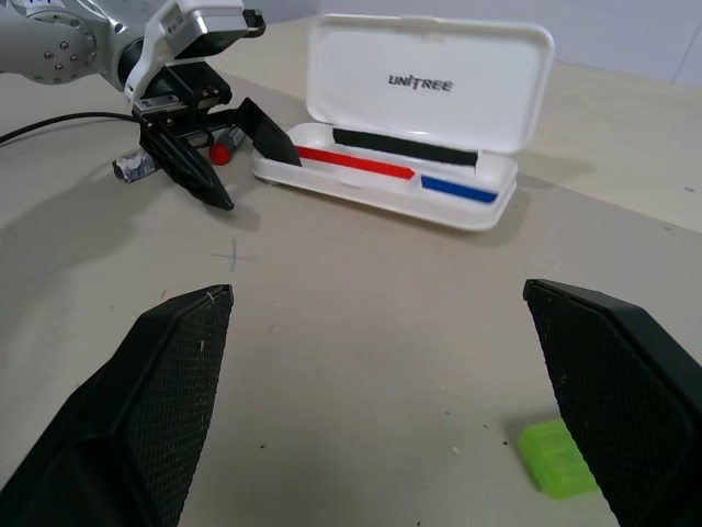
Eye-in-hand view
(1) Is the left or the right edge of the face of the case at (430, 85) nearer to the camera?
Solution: Right.
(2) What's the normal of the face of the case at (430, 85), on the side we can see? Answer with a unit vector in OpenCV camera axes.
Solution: [-0.48, 0.36, -0.80]
